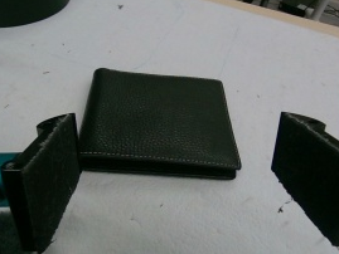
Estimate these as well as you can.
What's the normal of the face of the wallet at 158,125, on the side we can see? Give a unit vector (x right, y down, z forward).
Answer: (0.14, -0.68, -0.72)
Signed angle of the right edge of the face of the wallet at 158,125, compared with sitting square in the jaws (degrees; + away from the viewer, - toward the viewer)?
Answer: 5
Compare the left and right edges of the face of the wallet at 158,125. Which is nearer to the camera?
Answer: left
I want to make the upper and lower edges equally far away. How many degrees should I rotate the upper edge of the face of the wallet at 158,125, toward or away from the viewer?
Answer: turn it 43 degrees toward the viewer
